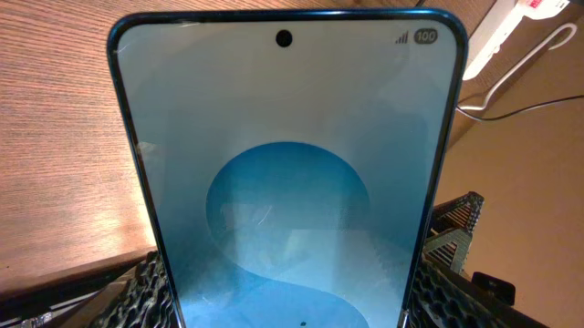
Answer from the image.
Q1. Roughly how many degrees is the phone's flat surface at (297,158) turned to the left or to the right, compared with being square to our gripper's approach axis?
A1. to the left by 1 degree

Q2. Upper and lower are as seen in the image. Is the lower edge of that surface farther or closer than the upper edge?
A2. farther

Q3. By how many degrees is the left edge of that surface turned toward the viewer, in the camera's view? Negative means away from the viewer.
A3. 0

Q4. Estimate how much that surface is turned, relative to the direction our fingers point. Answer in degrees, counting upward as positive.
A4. 1

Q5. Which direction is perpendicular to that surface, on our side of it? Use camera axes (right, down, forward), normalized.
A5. [-0.02, 0.42, -0.91]

